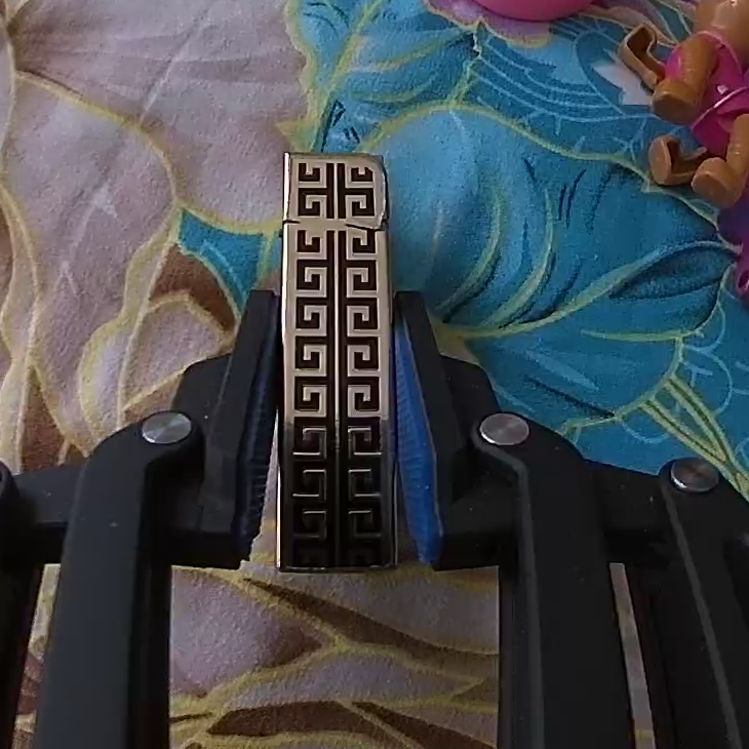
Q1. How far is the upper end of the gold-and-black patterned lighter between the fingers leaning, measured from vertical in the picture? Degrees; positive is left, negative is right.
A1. 2

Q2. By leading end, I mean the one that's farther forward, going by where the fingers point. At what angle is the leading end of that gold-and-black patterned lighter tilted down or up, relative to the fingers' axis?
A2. Up by 52 degrees.

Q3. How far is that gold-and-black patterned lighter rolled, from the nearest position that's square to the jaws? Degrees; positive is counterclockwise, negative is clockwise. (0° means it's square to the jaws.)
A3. 2

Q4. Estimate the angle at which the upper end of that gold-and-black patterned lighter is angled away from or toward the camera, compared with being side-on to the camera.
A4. Away by 4 degrees.

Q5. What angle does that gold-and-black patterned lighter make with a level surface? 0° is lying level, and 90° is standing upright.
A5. 7 degrees.

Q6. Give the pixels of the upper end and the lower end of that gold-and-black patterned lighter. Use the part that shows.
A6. [330, 151] and [342, 569]

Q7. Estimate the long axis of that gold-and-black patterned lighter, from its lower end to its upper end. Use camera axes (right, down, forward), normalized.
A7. [-0.04, -1.00, 0.03]

